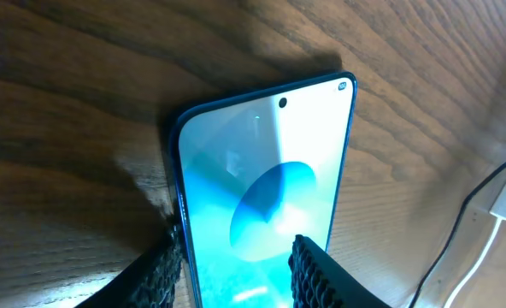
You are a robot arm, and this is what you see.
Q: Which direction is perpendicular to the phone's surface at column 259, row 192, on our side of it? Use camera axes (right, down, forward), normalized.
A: (0.57, 0.38, -0.73)
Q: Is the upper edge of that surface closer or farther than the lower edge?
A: closer
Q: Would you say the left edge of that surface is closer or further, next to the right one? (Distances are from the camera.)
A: closer
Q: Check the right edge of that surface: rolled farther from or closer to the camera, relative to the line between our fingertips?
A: farther
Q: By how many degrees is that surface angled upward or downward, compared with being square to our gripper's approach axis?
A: 0 degrees
